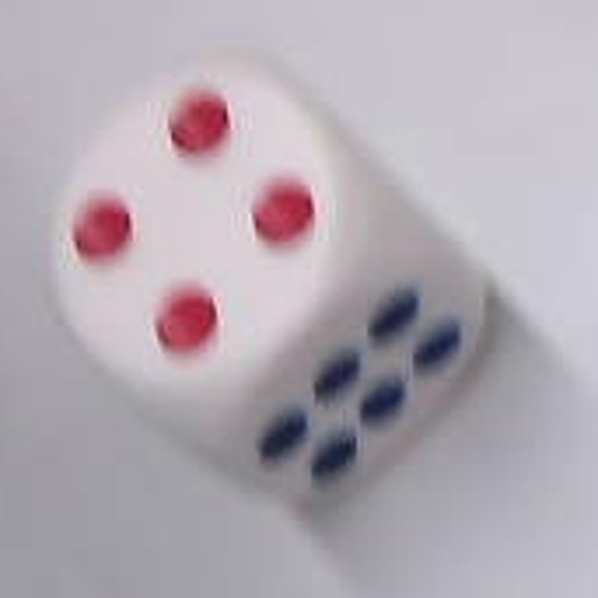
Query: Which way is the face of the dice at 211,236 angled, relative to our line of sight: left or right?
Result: left
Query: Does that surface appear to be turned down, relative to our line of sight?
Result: no
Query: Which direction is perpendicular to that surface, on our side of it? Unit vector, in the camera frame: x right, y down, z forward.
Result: x=-0.37, y=-0.35, z=-0.86
